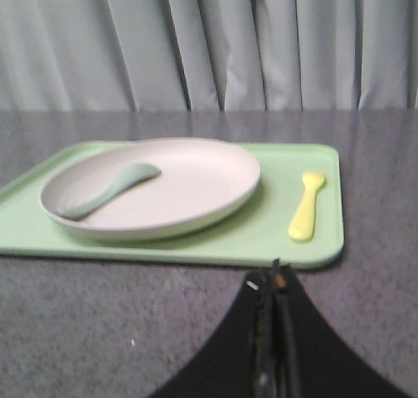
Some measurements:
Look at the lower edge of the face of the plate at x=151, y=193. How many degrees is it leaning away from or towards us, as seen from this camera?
Towards us by 61 degrees.
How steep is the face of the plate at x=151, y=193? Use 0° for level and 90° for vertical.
4 degrees.
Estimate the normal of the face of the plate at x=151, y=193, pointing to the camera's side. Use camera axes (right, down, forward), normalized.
[-0.07, -0.86, -0.51]
